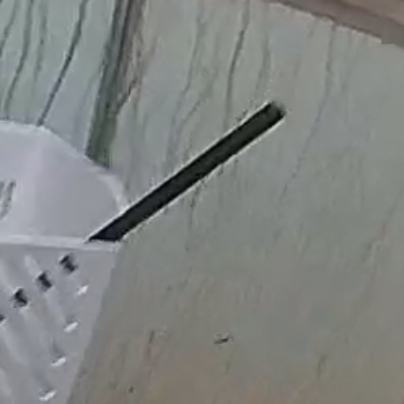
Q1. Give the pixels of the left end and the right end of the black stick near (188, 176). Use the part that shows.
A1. (92, 246) and (281, 107)

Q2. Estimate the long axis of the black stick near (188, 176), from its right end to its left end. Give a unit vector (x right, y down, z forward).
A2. [-0.79, 0.55, 0.26]

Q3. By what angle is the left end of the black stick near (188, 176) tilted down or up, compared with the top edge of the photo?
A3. Down by 36 degrees

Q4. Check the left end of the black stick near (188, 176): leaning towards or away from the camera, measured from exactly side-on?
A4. Away

